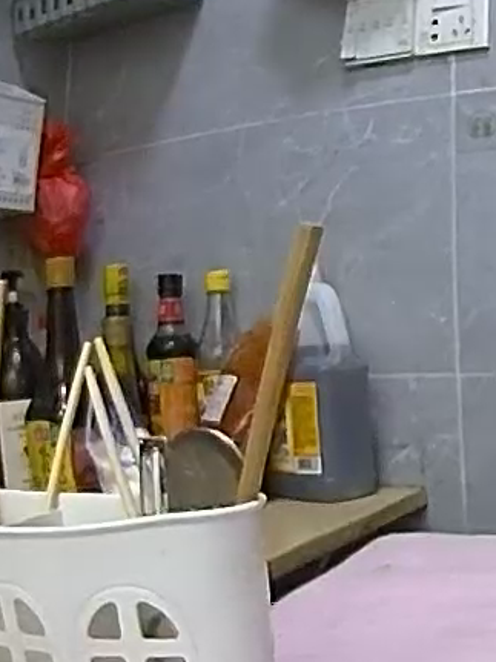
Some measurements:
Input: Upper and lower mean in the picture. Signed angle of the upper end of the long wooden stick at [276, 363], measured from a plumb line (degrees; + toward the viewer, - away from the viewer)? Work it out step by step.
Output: Ends: upper [311, 221]; lower [247, 506]
Axis, lower to upper (right, down, forward): (0.21, -0.93, -0.29)
Up: (-0.07, -1.00, -0.02)
Result: 16
